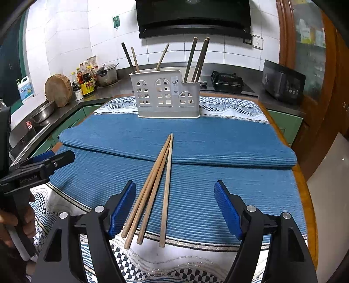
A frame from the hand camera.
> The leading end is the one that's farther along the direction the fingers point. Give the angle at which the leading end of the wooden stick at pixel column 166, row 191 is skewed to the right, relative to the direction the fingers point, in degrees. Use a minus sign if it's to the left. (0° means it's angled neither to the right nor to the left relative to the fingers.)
3
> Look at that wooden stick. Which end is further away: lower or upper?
The upper end
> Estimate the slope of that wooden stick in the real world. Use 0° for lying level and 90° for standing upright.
1°
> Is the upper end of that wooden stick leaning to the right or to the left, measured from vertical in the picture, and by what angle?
5° to the right
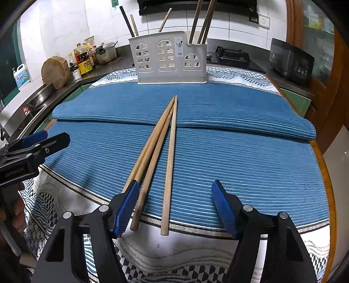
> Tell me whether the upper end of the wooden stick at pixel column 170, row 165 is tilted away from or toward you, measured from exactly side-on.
Away from me
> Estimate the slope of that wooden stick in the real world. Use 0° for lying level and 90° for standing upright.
4°
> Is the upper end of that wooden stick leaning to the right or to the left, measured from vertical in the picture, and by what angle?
5° to the right
